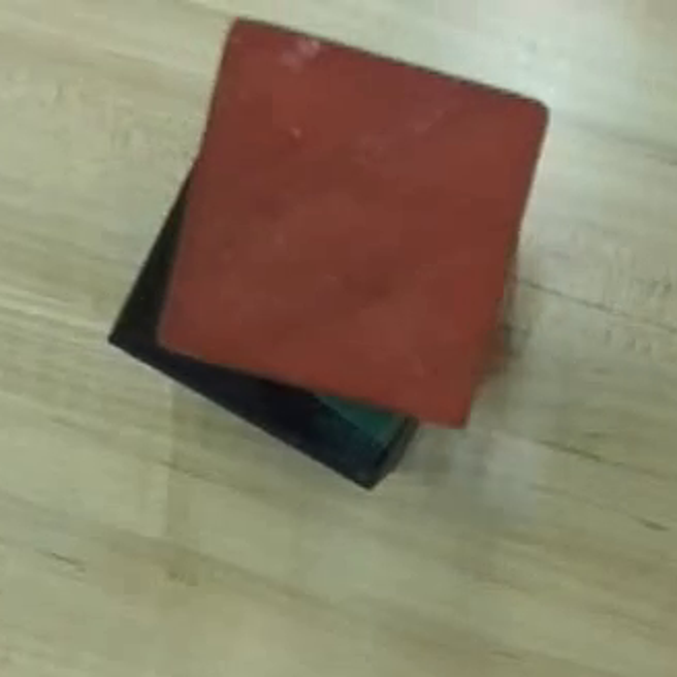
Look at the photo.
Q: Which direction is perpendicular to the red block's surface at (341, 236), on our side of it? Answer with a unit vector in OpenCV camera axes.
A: (-0.11, -0.07, -0.99)
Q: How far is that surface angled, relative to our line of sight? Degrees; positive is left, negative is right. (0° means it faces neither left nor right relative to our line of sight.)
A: 6
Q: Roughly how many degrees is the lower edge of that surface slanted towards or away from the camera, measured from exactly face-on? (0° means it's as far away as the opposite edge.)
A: towards the camera by 7 degrees
